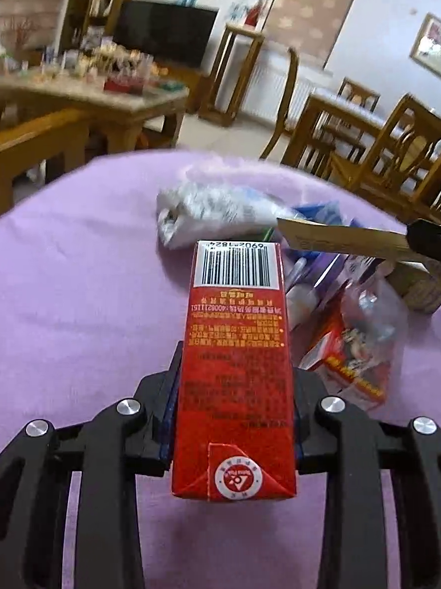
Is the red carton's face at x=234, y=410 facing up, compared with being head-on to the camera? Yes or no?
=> yes
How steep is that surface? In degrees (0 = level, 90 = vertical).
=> 19 degrees
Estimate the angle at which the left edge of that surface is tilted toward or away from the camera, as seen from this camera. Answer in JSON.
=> {"direction": "away", "degrees": 1}
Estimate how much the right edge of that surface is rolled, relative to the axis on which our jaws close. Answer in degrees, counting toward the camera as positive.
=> 2
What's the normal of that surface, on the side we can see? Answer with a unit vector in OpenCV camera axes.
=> [-0.05, -0.60, -0.79]
